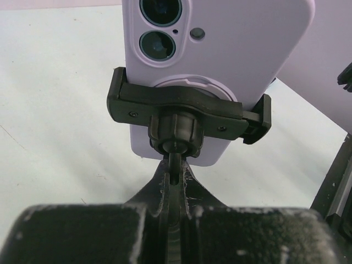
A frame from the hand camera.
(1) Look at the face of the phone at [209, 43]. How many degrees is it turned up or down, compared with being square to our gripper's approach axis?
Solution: Down by 3 degrees
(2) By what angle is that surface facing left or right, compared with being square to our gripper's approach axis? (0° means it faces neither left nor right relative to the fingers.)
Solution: Left by 3 degrees
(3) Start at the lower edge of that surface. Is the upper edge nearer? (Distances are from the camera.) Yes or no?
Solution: Yes
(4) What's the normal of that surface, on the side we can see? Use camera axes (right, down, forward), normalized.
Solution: [-0.06, 0.80, -0.60]
